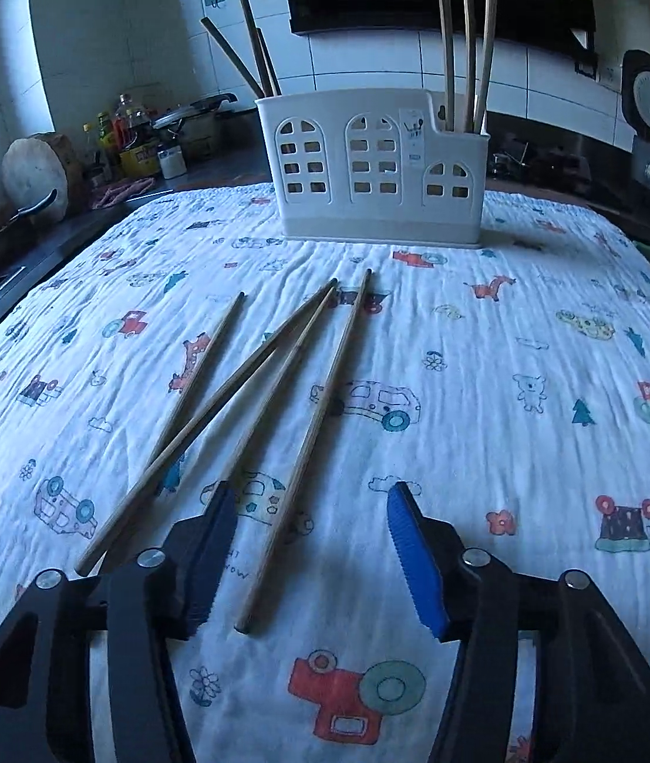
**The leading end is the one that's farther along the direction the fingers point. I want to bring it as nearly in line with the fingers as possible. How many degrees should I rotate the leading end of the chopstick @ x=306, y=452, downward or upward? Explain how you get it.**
Ends: upper x=369, y=269; lower x=240, y=632
Axis, lower to upper (right, down, forward): (0.26, -0.72, 0.64)
Fingers: (-0.05, -0.21, 0.98)
Result: turn it 37° downward

